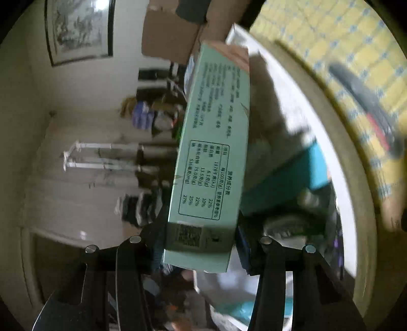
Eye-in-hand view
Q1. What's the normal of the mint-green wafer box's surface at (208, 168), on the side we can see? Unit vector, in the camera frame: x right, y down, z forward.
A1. x=-0.02, y=-0.21, z=-0.98

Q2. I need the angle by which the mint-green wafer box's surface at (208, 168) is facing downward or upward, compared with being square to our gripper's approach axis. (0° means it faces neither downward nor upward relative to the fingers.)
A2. 26 degrees upward.

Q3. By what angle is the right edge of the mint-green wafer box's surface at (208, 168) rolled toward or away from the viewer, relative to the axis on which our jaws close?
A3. 2 degrees toward the viewer.

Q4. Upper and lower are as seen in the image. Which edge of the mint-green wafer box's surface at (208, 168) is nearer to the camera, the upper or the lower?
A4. The lower edge.

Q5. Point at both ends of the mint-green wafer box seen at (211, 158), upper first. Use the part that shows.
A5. (223, 45) and (195, 271)

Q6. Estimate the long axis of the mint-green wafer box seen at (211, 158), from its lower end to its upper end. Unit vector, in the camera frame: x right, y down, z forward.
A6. x=0.13, y=-0.97, z=0.20

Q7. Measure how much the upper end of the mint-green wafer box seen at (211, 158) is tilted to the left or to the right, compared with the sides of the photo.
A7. 7 degrees to the right.

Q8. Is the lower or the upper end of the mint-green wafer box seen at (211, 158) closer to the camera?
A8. The lower end.

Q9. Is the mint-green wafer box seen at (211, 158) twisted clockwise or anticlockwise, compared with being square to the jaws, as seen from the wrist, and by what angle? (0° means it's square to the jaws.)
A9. 8 degrees clockwise.

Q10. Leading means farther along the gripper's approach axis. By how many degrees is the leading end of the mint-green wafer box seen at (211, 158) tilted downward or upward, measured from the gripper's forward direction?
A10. 65 degrees upward.

